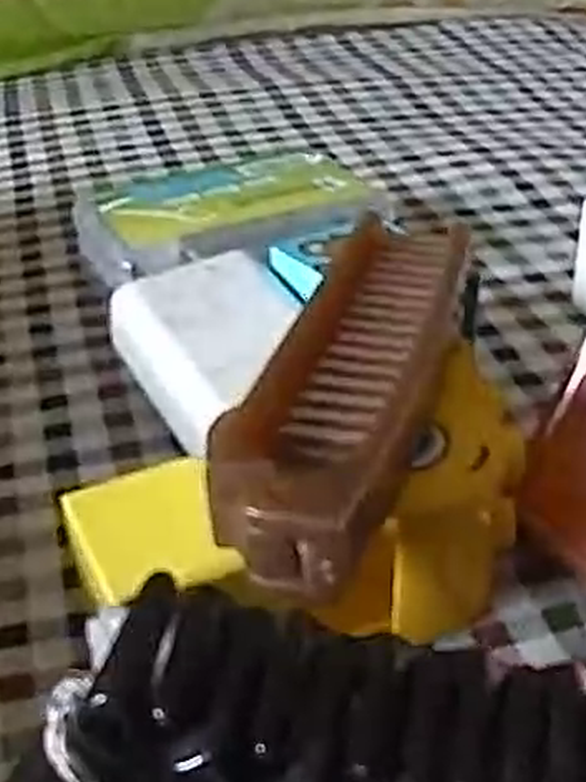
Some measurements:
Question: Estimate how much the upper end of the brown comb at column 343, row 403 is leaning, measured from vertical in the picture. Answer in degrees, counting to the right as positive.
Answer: 25

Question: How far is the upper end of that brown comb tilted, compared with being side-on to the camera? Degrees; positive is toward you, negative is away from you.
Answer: -55

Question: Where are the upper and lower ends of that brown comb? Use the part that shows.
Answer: column 434, row 215 and column 255, row 591

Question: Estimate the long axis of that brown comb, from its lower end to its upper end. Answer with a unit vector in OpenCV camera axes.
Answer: (0.30, -0.55, 0.78)

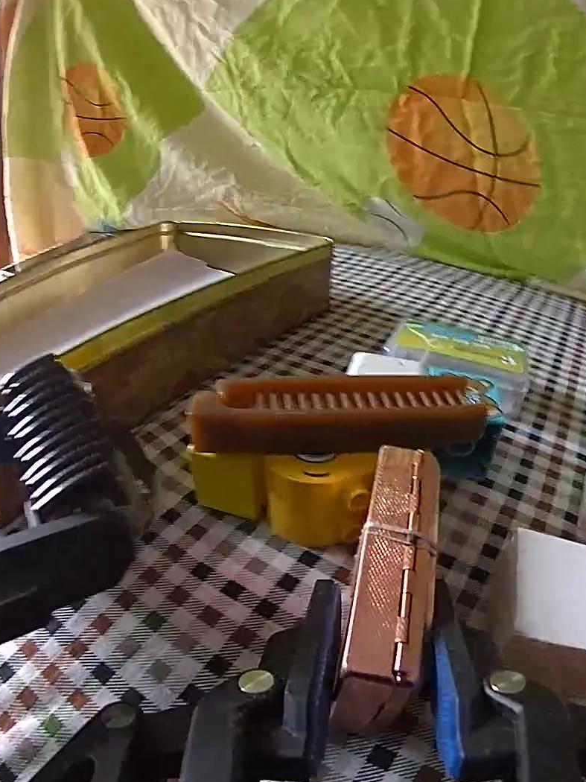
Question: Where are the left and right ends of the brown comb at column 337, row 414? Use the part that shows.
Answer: column 188, row 419 and column 488, row 413

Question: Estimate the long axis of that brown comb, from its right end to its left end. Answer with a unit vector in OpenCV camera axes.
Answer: (-1.00, 0.02, -0.04)

